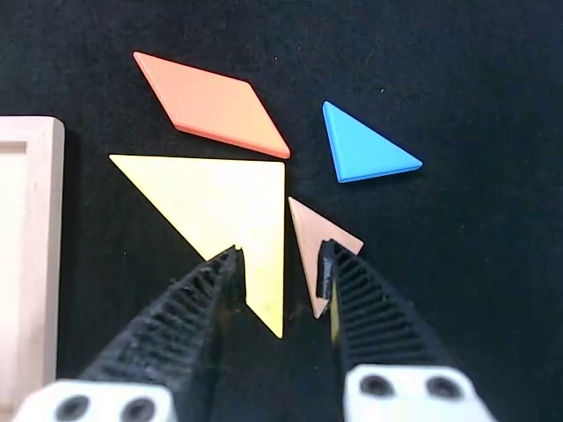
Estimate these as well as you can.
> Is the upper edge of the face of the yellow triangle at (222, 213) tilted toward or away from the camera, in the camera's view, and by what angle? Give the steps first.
Normal (right, down, forward): (0.01, -0.08, -1.00)
Result: Away from the camera by 4°
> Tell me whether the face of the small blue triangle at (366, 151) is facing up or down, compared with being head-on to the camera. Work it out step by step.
Normal (right, down, forward): (0.05, -0.17, -0.98)
Result: Up
